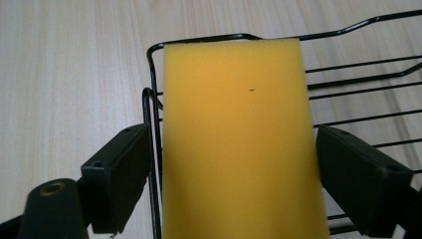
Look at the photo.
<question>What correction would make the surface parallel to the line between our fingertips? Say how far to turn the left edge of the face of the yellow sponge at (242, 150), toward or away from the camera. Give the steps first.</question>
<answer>Normal (right, down, forward): x=-0.03, y=-0.23, z=-0.97
Line between the fingertips: x=1.00, y=0.01, z=0.01
Result: Turn it 2 degrees toward the camera</answer>
